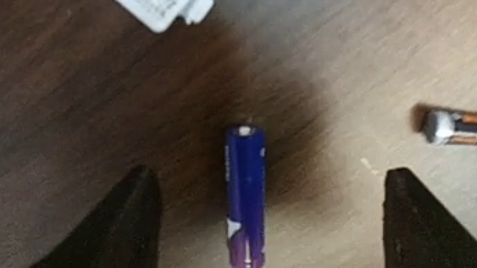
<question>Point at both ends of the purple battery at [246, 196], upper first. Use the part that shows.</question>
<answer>[244, 125] and [248, 267]</answer>
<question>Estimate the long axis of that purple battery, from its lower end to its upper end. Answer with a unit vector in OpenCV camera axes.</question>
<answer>[-0.02, -0.95, -0.31]</answer>
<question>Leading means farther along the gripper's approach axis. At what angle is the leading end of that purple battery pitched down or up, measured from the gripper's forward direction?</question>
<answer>up by 61°</answer>
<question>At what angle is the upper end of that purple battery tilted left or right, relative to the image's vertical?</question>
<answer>left by 2°</answer>
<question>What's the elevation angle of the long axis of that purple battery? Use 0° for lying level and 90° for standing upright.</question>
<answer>0°</answer>
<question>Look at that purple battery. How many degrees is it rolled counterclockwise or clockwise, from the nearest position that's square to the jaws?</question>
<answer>counterclockwise by 1°</answer>
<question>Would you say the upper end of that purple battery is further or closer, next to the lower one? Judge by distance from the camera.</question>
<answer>closer</answer>
